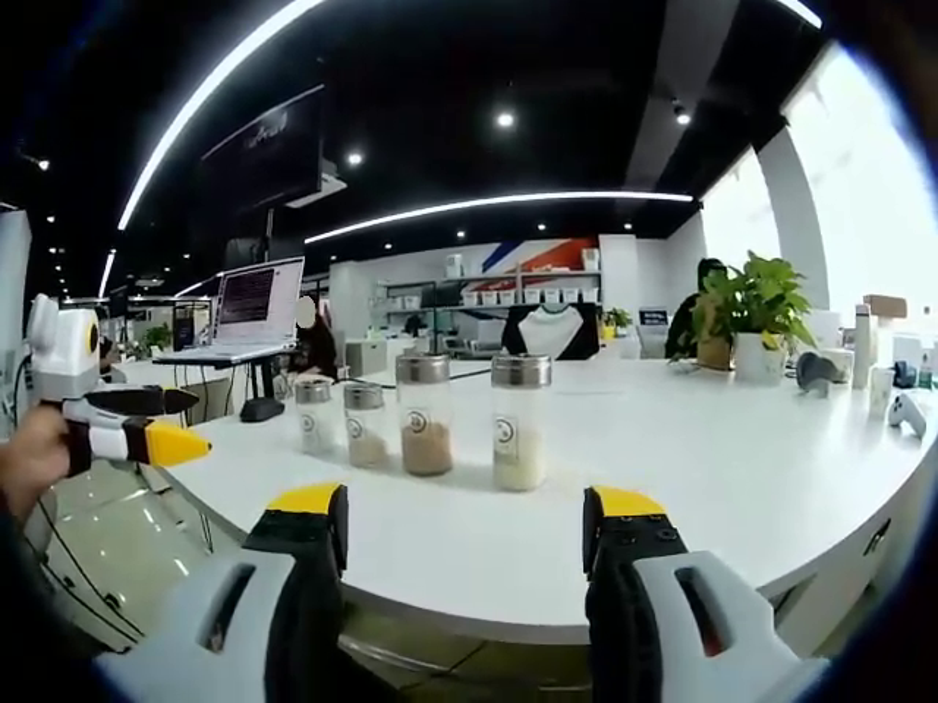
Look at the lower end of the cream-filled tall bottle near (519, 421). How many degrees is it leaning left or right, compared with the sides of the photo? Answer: left by 2°
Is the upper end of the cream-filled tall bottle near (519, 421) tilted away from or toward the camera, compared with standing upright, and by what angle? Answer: away by 3°
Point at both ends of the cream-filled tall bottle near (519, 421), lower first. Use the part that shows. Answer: (515, 491) and (520, 352)
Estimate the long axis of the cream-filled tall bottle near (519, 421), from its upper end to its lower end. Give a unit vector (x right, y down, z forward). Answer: (0.00, 1.00, 0.03)
